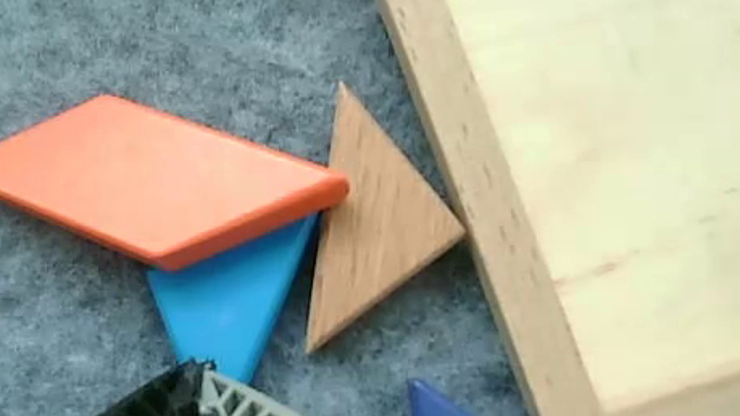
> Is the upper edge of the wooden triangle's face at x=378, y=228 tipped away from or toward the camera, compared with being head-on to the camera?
Away from the camera
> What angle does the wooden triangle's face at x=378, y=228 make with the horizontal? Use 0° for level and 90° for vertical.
2°
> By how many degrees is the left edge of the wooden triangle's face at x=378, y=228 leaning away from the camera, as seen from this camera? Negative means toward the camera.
0
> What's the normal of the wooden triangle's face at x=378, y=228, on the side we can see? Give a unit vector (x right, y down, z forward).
[-0.01, -0.18, -0.98]
